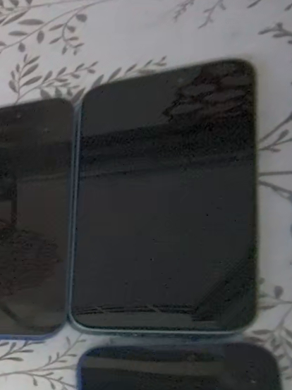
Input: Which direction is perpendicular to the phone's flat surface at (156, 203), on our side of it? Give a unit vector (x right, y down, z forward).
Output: (0.19, -0.49, -0.85)
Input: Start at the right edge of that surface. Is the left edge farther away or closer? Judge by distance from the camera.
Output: closer
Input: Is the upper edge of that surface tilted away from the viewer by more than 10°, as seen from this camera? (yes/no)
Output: yes
